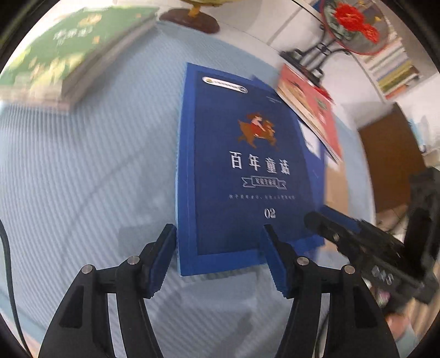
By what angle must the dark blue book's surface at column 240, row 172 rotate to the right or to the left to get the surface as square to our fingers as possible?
turn it 24° to the left
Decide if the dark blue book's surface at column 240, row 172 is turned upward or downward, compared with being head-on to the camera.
upward
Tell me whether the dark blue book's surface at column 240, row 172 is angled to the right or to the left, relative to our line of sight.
to the right
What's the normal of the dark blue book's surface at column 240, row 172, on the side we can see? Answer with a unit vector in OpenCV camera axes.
x=0.37, y=-0.30, z=-0.88
